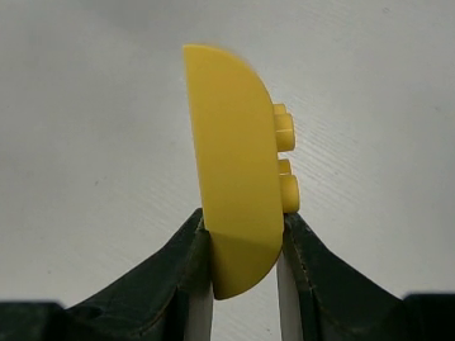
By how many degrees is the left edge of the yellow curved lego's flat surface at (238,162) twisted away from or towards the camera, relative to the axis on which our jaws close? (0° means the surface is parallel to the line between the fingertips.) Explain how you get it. Normal (right, down, forward): x=0.04, y=0.21, z=-0.98
Line between the fingertips: x=1.00, y=-0.01, z=-0.05
Result: 5 degrees towards
